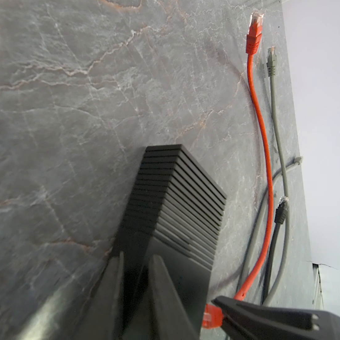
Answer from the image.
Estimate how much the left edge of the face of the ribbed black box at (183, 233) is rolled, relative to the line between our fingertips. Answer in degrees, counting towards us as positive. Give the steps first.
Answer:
Normal (right, down, forward): x=0.79, y=-0.03, z=-0.61
Line between the fingertips: x=0.98, y=-0.01, z=0.19
Result: 41
